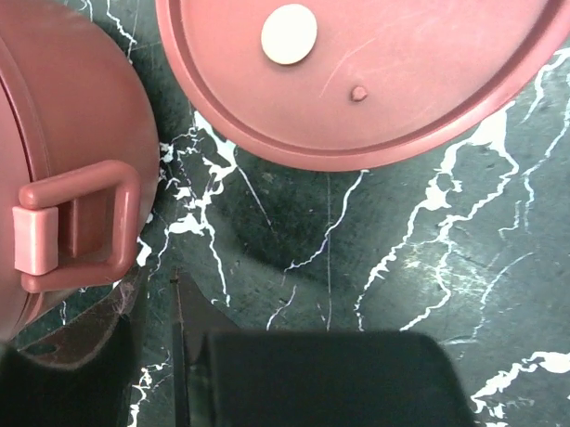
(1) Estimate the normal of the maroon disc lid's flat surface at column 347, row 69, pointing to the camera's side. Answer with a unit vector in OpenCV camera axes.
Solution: (-0.15, 0.20, -0.97)
